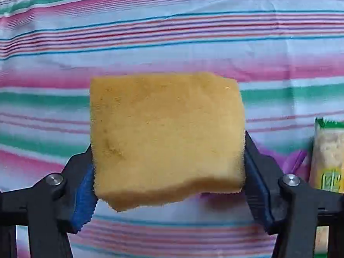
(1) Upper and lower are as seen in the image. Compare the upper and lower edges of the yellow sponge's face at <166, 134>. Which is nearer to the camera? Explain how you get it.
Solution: Normal (right, down, forward): [-0.01, -0.29, -0.96]
Result: Lower.
